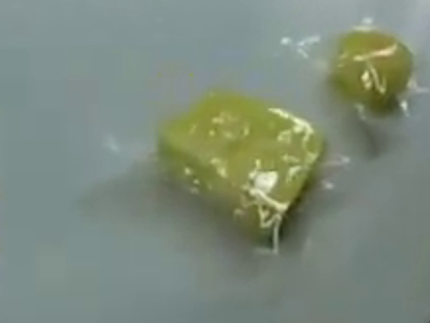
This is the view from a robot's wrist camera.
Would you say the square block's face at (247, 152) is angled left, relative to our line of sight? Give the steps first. Normal (right, down, forward): [0.18, -0.56, -0.81]
Result: No.
